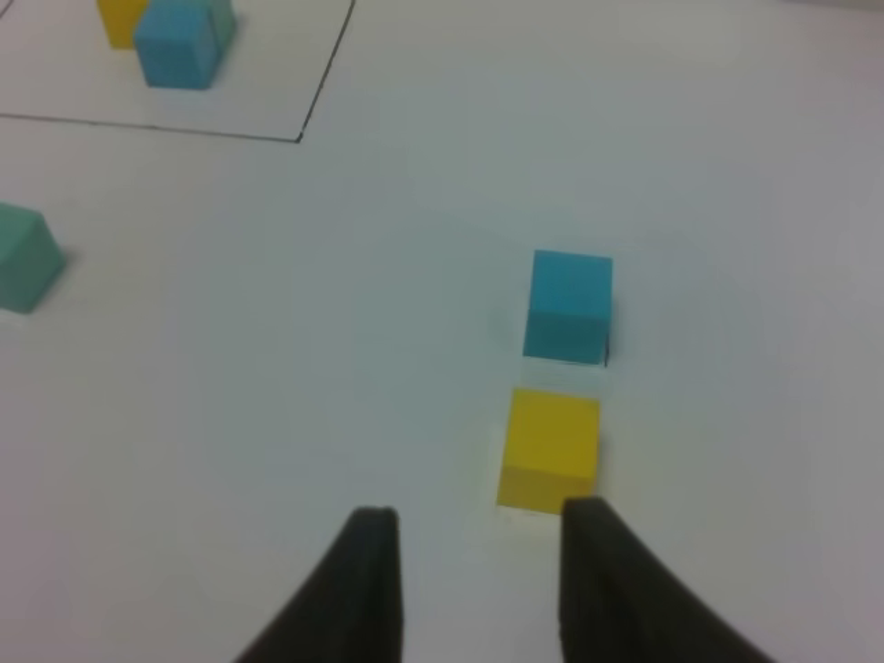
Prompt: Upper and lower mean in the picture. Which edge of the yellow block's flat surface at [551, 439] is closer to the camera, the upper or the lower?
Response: Lower.

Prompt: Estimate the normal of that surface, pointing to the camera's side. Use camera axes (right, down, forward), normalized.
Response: [0.00, -0.60, -0.80]

